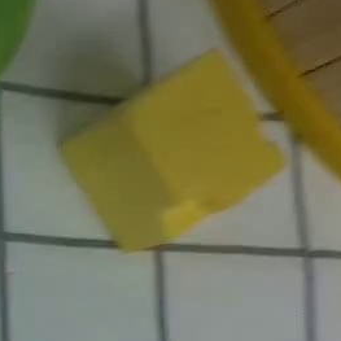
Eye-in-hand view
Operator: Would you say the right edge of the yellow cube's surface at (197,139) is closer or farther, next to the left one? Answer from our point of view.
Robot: Farther
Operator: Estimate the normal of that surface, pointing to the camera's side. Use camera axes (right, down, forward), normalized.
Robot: [0.56, -0.23, -0.80]
